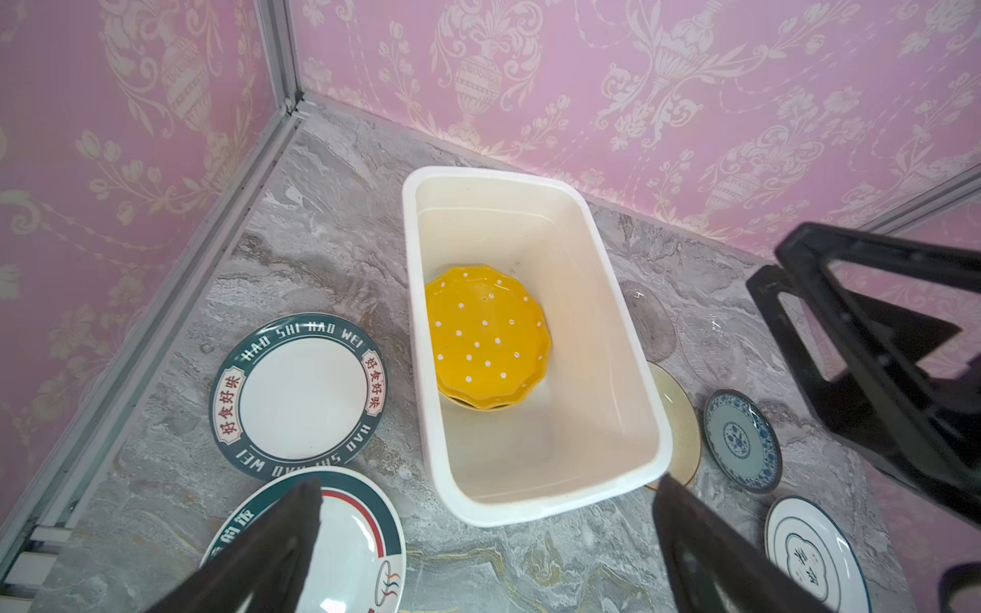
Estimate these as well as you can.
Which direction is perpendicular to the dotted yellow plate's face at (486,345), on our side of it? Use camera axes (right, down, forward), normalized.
x=0.28, y=-0.44, z=-0.85

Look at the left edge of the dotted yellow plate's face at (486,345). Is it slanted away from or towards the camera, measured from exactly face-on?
Towards the camera.

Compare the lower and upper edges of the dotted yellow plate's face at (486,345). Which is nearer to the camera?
The lower edge.

